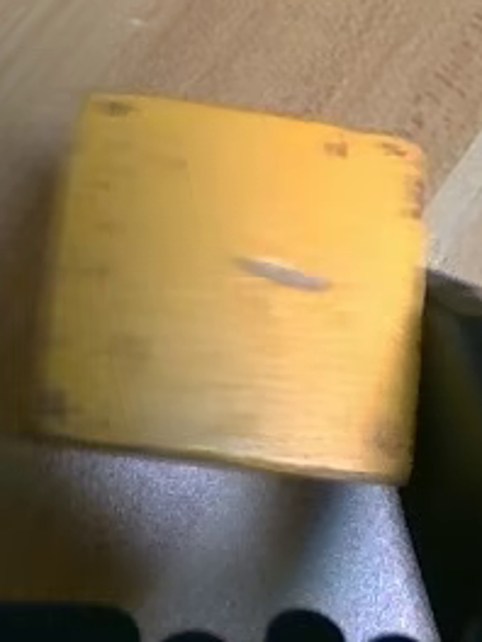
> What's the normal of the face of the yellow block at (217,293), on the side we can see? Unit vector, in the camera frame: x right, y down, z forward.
x=0.11, y=-0.08, z=-0.99
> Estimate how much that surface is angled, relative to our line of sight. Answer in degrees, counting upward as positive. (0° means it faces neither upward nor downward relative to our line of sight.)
6
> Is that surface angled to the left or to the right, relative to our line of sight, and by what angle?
5 degrees to the right
